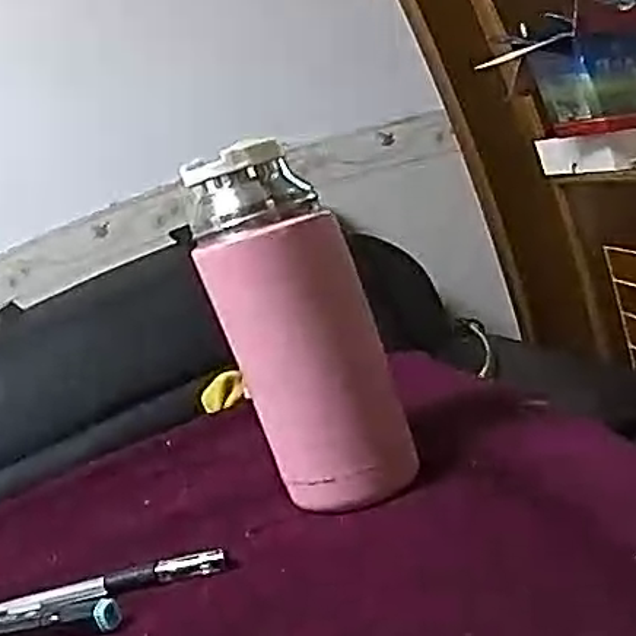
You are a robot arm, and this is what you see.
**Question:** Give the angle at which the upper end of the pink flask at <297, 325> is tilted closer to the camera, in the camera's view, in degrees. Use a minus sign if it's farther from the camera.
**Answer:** 8

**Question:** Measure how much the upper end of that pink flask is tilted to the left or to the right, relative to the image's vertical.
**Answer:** Left by 21 degrees.

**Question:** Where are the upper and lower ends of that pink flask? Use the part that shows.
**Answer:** <225, 149> and <361, 506>

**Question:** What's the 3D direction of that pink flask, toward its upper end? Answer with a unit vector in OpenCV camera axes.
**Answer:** x=-0.31, y=-0.94, z=-0.13

